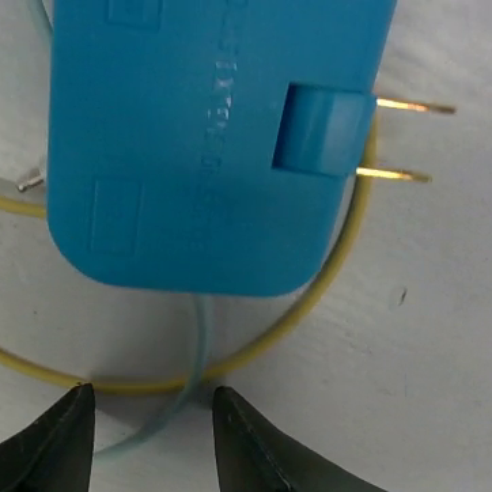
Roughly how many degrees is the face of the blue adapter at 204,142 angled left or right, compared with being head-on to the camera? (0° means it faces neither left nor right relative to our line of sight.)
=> 5° right
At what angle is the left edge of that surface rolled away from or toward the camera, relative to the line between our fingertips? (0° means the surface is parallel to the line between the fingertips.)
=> 0°
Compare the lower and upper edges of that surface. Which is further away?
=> the lower edge
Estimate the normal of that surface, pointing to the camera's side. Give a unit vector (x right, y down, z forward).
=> (0.15, 0.33, -0.93)
